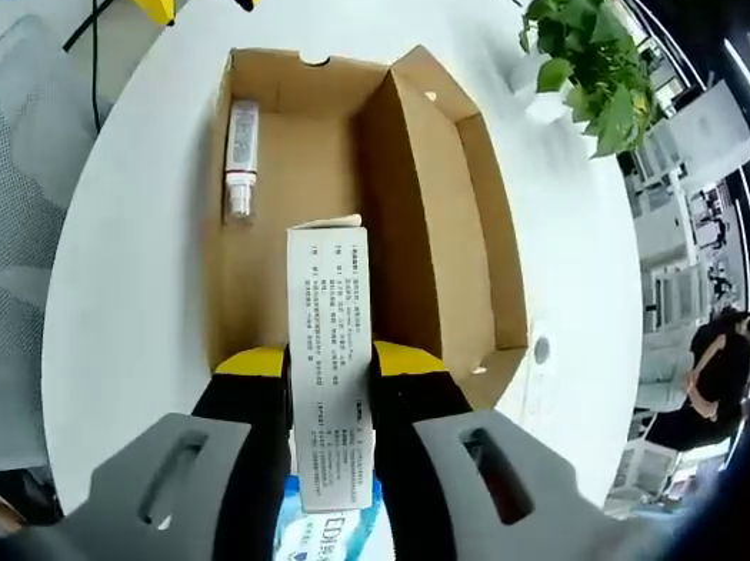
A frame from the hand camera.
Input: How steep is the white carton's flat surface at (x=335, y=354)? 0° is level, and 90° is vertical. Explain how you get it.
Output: Normal (right, down, forward): (0.21, -0.07, -0.97)
Up: (0.40, -0.12, -0.91)
Result: 12 deg
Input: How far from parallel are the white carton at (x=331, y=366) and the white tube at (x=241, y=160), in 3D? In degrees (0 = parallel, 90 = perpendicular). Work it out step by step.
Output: Ends: upper (x=327, y=216); lower (x=337, y=511)
Axis, lower to upper (right, down, forward): (-0.05, -1.00, 0.05)
Other ends: upper (x=246, y=101); lower (x=238, y=218)
Other axis, lower to upper: (-0.07, -1.00, 0.02)
Result: 2 deg
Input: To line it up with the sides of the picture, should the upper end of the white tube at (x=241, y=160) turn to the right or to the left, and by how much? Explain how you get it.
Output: Ends: upper (x=246, y=101); lower (x=238, y=218)
Result: Turn it left by 4 deg
